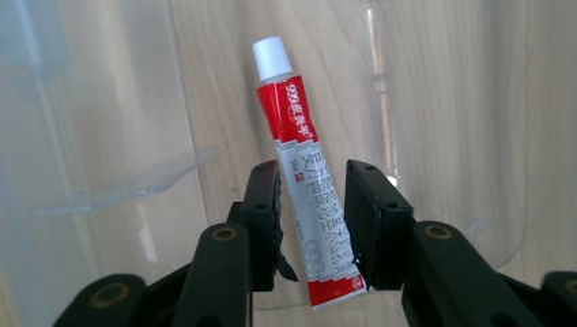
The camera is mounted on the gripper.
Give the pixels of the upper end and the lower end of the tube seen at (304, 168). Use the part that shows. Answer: (269, 37) and (341, 302)
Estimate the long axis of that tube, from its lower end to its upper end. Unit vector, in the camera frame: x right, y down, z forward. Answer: (-0.27, -0.93, -0.25)
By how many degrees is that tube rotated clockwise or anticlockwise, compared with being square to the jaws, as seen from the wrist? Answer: 16 degrees anticlockwise.
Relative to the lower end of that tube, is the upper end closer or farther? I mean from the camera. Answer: Closer.
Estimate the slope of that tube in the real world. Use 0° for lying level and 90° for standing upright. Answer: 5 degrees.
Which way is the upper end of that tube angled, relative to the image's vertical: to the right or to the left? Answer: To the left.
